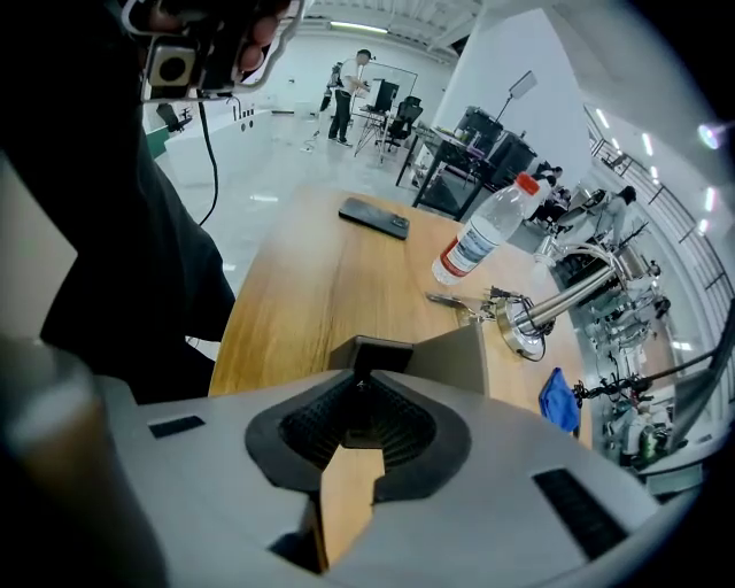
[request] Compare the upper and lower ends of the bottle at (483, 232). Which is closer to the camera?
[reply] Upper
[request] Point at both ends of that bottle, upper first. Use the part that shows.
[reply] (530, 176) and (438, 281)
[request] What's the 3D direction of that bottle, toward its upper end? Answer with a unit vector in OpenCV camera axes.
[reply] x=0.33, y=-0.55, z=-0.77
